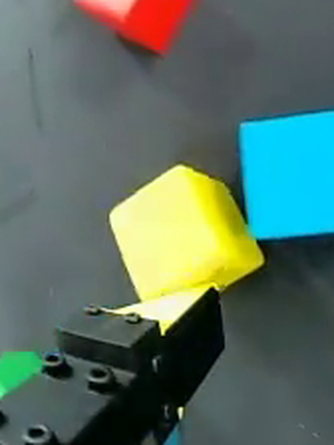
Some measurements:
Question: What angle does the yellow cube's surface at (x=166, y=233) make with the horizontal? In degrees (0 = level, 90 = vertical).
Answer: 3 degrees

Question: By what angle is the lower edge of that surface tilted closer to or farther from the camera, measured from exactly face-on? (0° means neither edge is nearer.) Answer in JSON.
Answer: {"direction": "closer", "degrees": 1}

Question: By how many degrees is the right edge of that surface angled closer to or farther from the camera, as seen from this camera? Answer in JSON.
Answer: {"direction": "closer", "degrees": 29}

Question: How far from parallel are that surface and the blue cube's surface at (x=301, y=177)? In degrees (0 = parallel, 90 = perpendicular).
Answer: 3 degrees

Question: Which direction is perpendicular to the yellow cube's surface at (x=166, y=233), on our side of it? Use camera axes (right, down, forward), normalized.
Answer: (-0.49, -0.03, -0.87)

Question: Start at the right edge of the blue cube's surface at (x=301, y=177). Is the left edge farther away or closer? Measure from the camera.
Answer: Farther away

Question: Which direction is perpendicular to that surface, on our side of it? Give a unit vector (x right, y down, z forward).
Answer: (-0.48, 0.01, -0.88)

